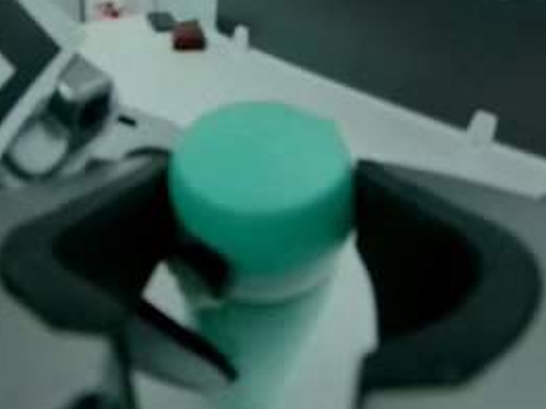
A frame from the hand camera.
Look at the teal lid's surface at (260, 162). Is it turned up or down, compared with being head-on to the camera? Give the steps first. Normal (right, down, forward): x=0.16, y=-0.59, z=-0.79
Result: up
